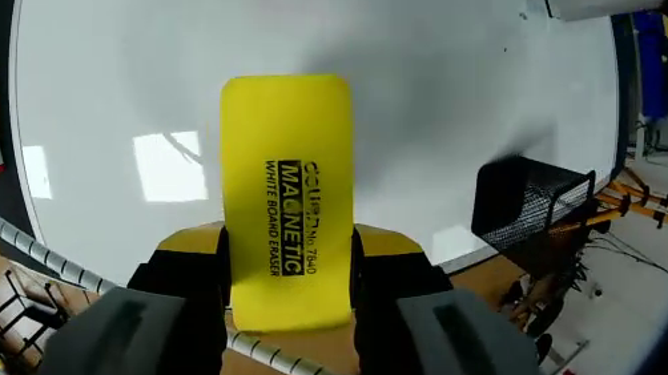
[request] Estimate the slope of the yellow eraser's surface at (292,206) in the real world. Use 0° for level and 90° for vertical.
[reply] 10 degrees
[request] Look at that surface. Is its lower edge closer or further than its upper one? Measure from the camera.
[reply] further
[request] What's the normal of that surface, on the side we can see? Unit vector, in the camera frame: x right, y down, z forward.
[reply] x=0.16, y=0.15, z=-0.98
